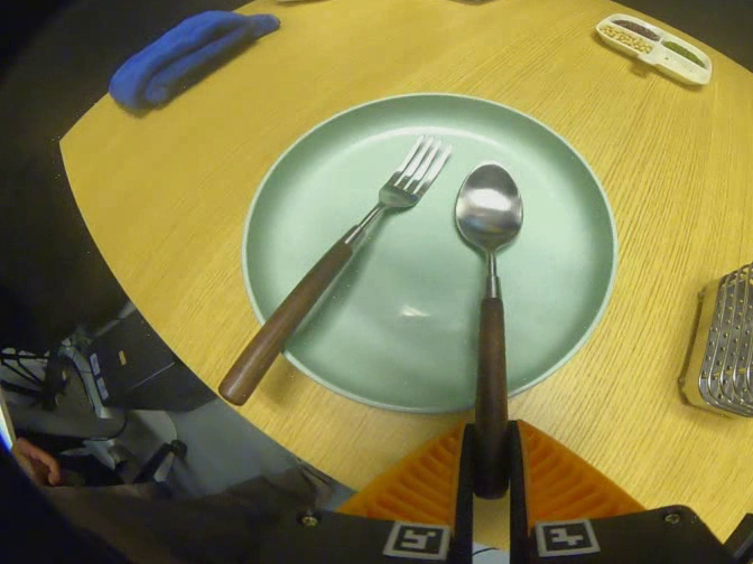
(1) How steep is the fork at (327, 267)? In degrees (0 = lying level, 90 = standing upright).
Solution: 14°
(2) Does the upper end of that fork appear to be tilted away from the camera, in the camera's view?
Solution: yes
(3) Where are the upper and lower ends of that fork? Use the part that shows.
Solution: (447, 146) and (228, 400)
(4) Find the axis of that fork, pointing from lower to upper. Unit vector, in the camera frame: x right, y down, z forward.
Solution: (0.49, -0.74, 0.46)
